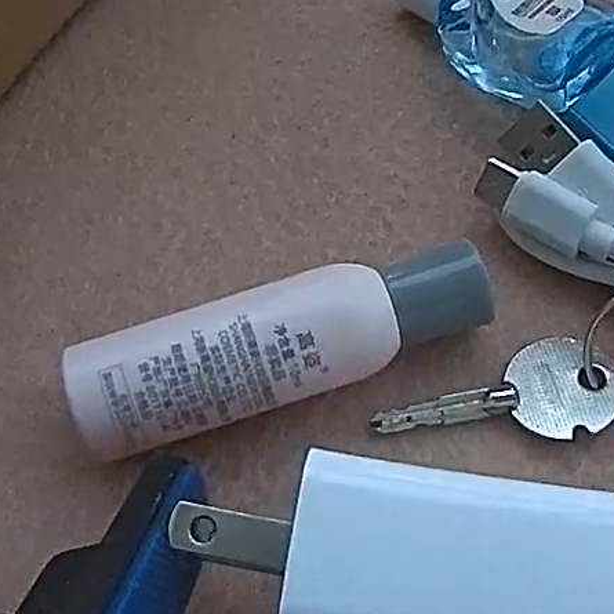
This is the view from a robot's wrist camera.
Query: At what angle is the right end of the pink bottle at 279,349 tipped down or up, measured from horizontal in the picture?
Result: 19° up.
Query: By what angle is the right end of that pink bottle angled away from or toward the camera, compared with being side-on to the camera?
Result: 5° away.
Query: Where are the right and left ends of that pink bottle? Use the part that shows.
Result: 487,275 and 71,421
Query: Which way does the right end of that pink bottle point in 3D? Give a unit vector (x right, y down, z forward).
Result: (0.94, -0.33, 0.13)
